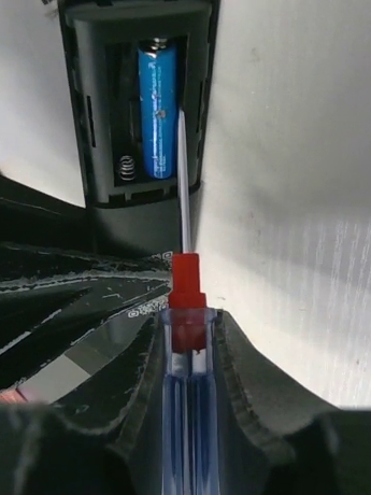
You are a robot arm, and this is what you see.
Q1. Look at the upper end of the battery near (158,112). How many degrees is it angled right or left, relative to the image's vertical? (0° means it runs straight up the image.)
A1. Left by 1 degree

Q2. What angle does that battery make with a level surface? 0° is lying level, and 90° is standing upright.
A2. 1 degree

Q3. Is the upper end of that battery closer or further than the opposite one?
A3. Closer

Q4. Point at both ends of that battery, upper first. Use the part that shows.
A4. (156,39) and (159,179)

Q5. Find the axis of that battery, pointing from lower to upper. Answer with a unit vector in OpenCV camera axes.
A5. [0.02, -0.65, -0.76]

